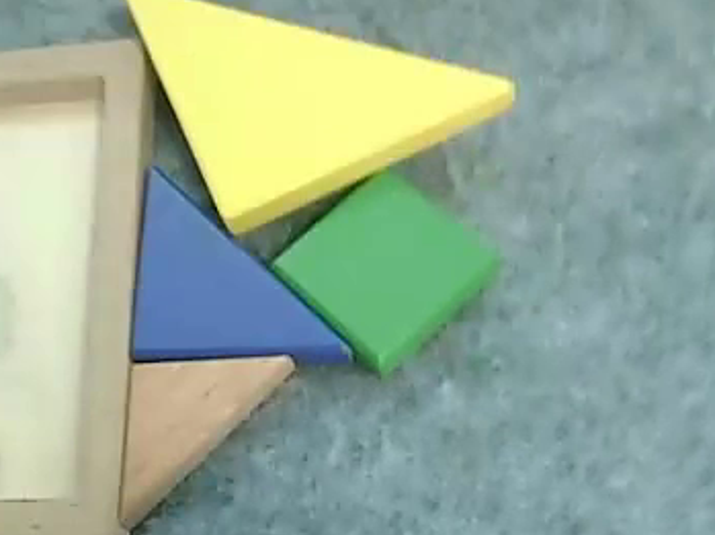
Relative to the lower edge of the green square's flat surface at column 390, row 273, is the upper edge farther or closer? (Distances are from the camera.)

Farther.

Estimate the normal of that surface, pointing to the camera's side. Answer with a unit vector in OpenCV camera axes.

x=-0.10, y=-0.46, z=-0.88

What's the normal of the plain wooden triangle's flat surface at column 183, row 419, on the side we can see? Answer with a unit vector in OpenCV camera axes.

x=-0.10, y=-0.44, z=-0.89

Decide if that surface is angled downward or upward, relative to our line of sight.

Up.

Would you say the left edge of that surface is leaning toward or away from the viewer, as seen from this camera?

Away.

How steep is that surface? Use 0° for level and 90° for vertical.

1°.

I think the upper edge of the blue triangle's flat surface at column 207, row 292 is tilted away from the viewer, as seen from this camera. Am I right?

Yes.

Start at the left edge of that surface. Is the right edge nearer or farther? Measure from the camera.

Nearer.

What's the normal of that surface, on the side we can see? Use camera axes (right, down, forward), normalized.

x=-0.14, y=-0.48, z=-0.87

